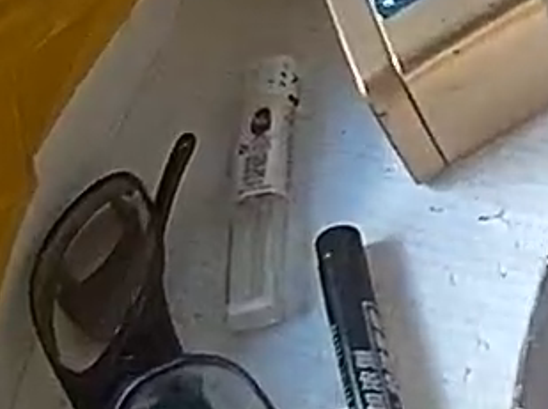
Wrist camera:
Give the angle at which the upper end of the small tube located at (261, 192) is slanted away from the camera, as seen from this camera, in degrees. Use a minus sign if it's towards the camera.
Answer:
22
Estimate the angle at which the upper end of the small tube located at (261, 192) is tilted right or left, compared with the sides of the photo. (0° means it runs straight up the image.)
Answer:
right by 4°
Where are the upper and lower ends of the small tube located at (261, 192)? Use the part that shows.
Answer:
(274, 54) and (256, 331)
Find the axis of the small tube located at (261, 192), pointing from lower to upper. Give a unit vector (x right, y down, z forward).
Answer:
[0.05, -0.93, 0.36]
